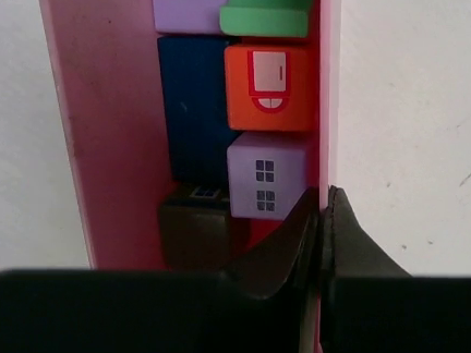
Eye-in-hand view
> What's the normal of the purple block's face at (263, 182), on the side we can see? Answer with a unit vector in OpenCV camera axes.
x=-0.28, y=0.33, z=-0.90
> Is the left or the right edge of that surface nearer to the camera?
Right.
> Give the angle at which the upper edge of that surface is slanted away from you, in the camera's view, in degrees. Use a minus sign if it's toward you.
-21
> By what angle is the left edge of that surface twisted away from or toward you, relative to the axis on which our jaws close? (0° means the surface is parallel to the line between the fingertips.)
3° away.
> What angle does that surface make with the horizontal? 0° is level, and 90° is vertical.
23°.
